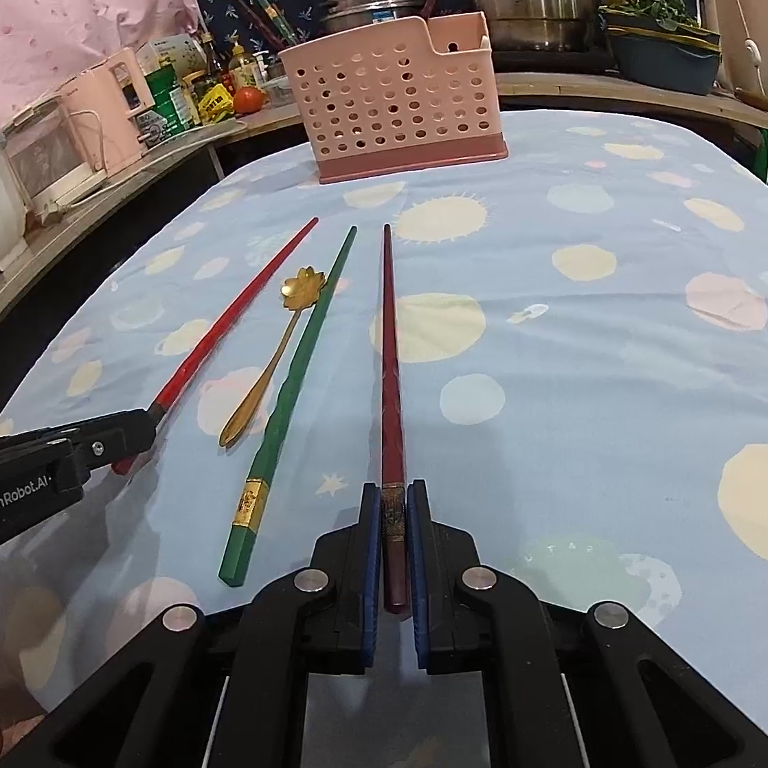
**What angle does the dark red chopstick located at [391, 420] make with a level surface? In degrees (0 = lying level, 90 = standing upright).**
4 deg

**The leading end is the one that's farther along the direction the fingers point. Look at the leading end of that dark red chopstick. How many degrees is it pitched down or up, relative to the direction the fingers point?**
28 deg up

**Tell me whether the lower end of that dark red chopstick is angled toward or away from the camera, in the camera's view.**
toward the camera

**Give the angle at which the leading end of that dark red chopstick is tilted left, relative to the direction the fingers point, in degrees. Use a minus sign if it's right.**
2

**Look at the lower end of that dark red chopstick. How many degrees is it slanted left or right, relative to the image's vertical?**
2 deg right

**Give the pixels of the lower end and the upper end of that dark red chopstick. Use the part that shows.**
[397, 615] and [386, 224]

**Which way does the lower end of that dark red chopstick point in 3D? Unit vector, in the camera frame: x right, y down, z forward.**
(0.01, 0.67, -0.75)

